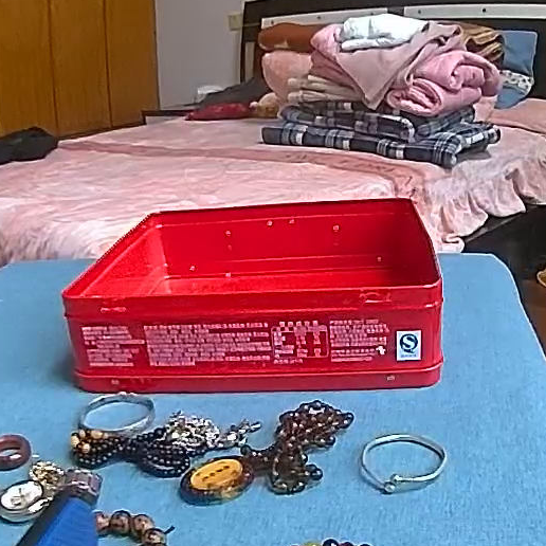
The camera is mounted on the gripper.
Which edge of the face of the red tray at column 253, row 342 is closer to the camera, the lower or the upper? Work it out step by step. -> Normal (right, down, forward): (-0.11, 0.31, -0.94)
Result: The upper edge.
